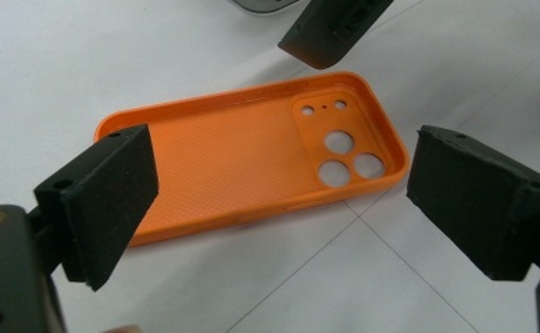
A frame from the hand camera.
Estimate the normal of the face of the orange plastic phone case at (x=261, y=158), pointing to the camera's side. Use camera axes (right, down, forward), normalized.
(0.04, -0.51, -0.86)
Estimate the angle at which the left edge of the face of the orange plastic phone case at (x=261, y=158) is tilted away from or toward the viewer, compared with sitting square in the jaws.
toward by 1 degree
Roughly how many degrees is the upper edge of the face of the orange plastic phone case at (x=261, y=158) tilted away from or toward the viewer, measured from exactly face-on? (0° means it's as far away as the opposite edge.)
away by 32 degrees
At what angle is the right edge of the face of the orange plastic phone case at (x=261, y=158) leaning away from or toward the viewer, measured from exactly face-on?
away by 1 degree
